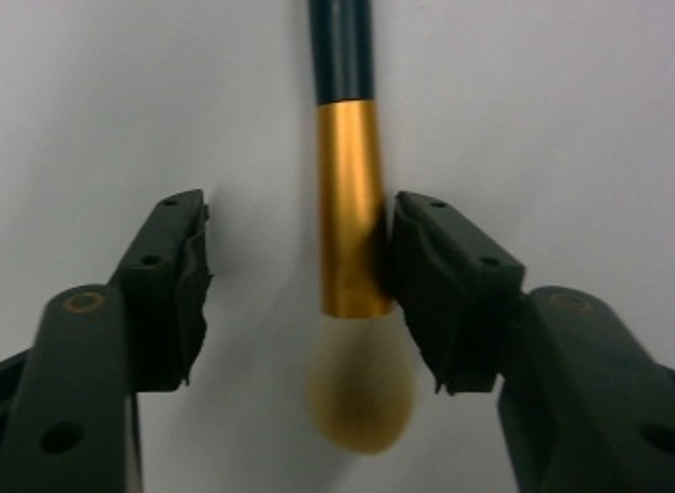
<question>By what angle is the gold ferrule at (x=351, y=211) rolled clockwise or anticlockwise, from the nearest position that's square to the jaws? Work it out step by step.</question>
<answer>Ends: upper (x=346, y=101); lower (x=354, y=317)
Axis, lower to upper (right, down, forward): (-0.04, -0.99, -0.16)
Fingers: (-0.14, -0.32, 0.94)
Result: 4 deg anticlockwise</answer>
